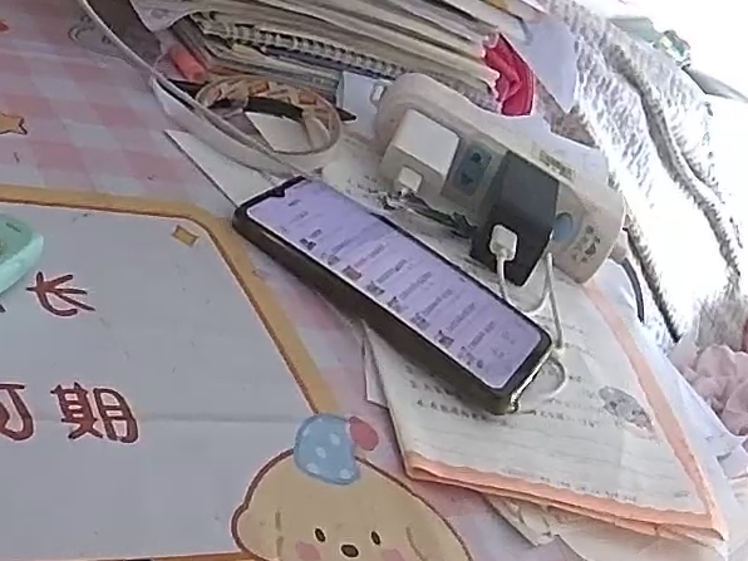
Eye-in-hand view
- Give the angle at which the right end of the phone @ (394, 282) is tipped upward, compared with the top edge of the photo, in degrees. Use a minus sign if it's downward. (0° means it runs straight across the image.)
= -34
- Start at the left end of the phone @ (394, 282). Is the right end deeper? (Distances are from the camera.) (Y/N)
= N
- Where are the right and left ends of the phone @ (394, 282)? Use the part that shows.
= (532, 383) and (248, 189)
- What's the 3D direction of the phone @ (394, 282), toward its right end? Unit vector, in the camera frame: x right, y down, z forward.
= x=0.82, y=0.51, z=-0.24
